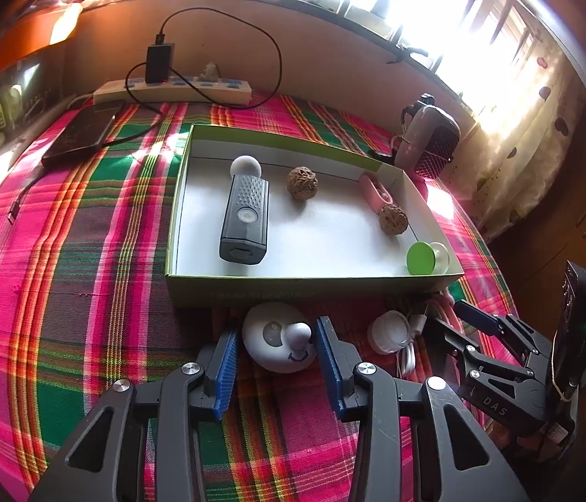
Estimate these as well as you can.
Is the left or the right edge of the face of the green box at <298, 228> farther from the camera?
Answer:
right
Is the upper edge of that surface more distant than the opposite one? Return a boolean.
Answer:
true
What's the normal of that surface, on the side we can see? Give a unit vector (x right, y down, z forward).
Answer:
[0.35, -0.56, -0.75]
